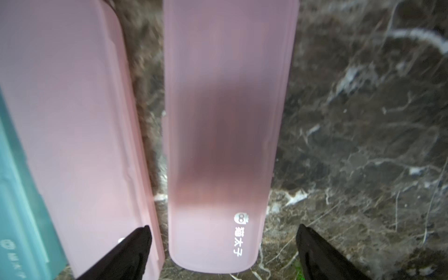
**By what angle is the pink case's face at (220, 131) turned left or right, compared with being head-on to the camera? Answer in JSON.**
{"direction": "left", "degrees": 2}

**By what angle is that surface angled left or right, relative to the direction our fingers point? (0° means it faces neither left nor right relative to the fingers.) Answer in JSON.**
{"direction": "left", "degrees": 1}

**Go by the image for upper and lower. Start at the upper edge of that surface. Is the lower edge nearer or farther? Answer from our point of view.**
farther

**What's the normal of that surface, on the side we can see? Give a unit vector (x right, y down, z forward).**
(-0.01, 0.24, -0.97)

